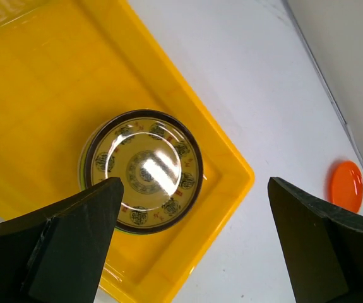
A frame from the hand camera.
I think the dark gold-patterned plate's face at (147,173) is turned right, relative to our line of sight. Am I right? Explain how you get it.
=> Normal (right, down, forward): (0.42, -0.04, -0.91)
Result: yes
